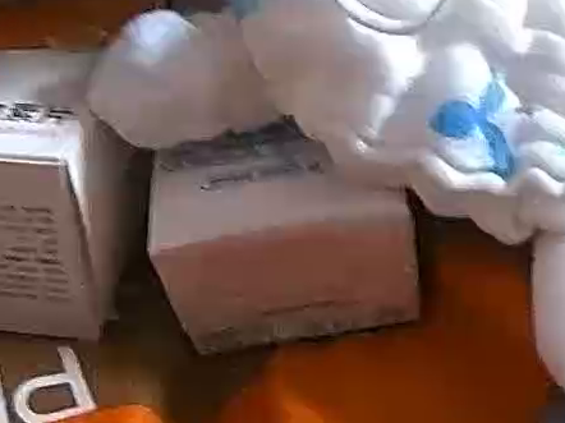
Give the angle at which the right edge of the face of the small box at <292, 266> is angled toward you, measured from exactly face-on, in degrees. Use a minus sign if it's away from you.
0

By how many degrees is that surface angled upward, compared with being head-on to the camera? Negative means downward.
-39

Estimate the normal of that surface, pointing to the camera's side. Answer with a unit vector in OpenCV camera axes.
[-0.02, 0.59, -0.81]

